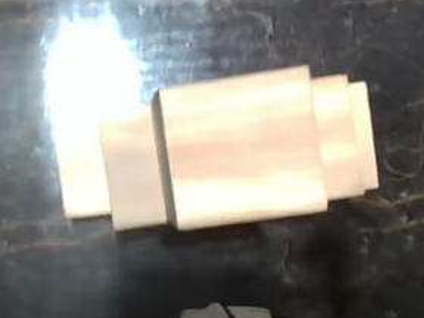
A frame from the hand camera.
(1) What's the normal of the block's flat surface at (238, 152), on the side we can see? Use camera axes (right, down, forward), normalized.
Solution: x=0.14, y=0.05, z=-0.99
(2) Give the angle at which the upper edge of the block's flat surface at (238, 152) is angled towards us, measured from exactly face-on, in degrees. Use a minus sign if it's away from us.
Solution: 2
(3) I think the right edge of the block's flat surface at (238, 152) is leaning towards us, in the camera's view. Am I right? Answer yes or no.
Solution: No.
